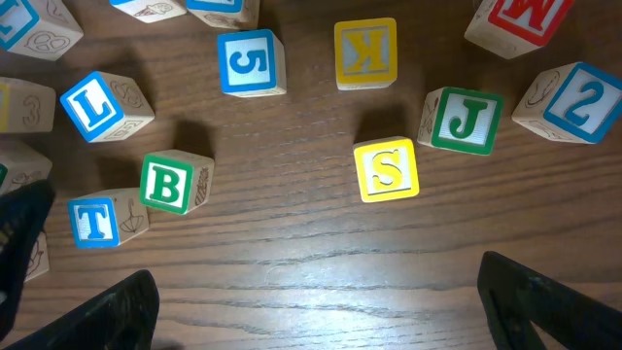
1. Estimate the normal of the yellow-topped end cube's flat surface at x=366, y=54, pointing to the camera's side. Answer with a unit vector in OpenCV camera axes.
(-0.10, 0.15, -0.98)
